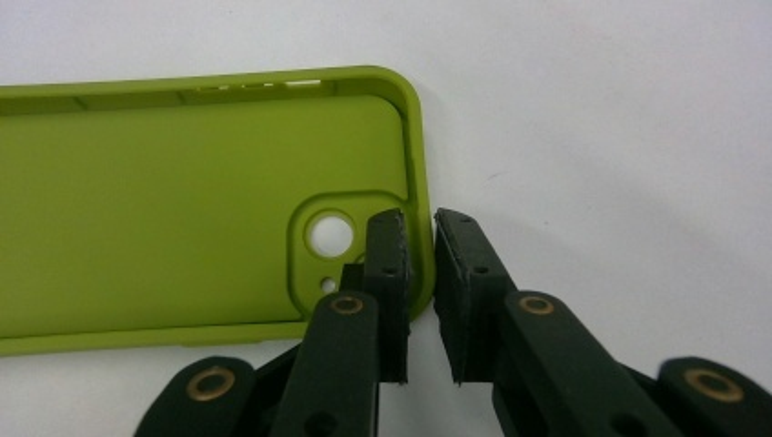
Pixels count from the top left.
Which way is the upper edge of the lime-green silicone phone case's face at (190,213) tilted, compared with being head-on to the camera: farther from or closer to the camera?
Farther
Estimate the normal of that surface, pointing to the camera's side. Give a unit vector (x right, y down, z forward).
[-0.01, -0.21, -0.98]
